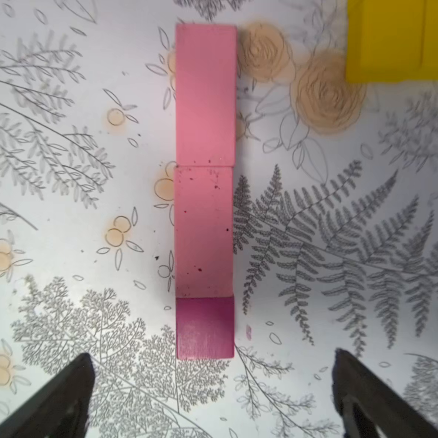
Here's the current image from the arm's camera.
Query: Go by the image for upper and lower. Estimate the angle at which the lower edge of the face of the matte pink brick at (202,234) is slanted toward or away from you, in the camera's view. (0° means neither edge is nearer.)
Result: 7° away.
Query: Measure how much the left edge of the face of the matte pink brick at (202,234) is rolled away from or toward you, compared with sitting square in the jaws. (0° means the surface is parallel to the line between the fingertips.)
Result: 1° toward.
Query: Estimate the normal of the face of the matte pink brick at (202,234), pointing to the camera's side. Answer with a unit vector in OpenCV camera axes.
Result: [0.05, 0.06, -1.00]
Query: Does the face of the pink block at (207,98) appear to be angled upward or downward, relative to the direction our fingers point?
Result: Up.
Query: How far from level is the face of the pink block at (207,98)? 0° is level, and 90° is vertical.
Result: 2°.
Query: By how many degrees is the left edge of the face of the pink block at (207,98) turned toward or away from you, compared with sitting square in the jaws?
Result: 1° toward.
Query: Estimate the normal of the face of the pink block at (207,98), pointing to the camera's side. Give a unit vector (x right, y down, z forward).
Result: [0.04, 0.06, -1.00]
